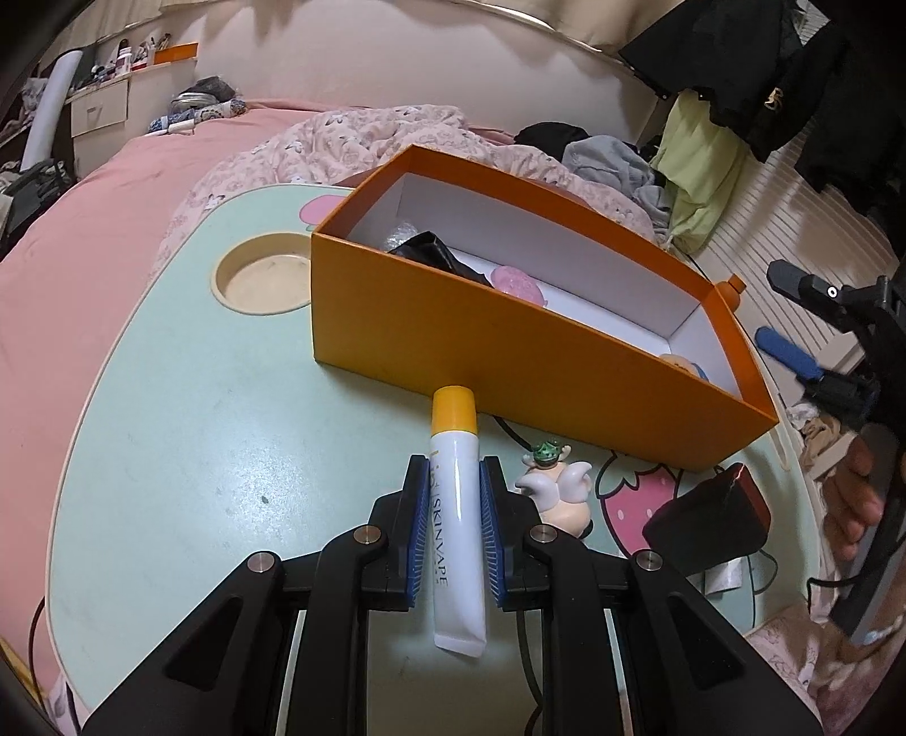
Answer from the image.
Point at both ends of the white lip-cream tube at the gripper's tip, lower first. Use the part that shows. column 460, row 658 and column 452, row 386
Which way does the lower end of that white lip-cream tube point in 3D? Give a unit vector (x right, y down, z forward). [0.03, 0.86, -0.50]
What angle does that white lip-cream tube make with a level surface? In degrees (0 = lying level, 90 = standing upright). 7 deg.
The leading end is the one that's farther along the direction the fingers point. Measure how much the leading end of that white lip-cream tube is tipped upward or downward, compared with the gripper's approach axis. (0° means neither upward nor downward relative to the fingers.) 46 deg upward.
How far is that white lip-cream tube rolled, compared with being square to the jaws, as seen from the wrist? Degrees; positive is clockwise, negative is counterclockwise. -2
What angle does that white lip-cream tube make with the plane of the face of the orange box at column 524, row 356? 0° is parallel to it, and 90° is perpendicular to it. 73 deg.
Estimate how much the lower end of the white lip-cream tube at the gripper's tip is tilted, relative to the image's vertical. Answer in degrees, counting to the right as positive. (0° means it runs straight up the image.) 2
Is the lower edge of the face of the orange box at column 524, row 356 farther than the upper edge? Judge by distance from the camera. Yep.
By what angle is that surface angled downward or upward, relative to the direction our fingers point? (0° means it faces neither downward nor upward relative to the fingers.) 32 deg downward.
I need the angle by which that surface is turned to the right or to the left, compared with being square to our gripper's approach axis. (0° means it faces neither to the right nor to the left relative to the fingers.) 11 deg to the left.
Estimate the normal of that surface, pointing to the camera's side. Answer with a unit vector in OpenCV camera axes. [-0.15, 0.71, -0.69]
